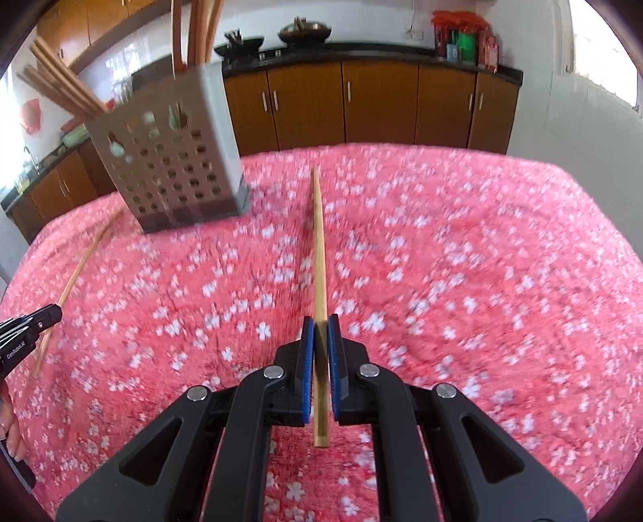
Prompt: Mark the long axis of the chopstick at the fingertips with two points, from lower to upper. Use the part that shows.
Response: (324,447) and (317,166)

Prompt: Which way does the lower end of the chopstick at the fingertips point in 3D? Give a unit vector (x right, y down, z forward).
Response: [0.02, 0.72, -0.70]

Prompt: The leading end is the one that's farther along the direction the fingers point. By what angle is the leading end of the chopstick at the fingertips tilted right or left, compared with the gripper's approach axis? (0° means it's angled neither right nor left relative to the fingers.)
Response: 1° left

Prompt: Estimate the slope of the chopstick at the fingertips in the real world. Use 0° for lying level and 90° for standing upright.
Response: 2°

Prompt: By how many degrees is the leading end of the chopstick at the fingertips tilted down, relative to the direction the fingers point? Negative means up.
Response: -31

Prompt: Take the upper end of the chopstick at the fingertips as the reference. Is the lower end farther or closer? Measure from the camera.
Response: Closer

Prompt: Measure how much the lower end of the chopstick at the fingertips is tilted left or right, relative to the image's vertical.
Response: 1° right

